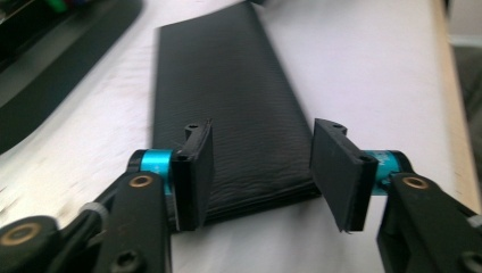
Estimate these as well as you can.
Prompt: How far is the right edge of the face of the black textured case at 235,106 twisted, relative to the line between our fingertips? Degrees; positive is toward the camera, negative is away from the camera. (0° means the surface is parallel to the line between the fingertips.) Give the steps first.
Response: Normal (right, down, forward): x=-0.22, y=-0.56, z=-0.80
Line between the fingertips: x=1.00, y=0.00, z=0.00
Result: 13

